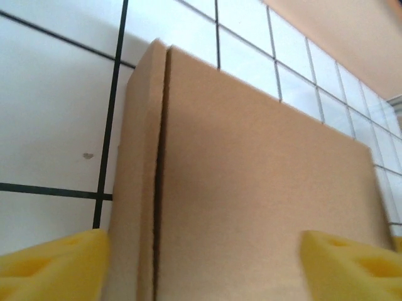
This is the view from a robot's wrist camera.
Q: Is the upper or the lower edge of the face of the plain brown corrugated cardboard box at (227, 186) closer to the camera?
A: Lower
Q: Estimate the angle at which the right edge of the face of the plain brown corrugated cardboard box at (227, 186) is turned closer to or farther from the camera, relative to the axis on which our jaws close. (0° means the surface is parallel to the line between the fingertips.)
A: Farther by 36 deg
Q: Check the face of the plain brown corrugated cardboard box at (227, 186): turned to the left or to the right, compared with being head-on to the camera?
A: Right
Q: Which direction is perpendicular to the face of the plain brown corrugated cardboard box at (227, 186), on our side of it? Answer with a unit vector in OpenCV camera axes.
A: (0.59, -0.27, -0.76)
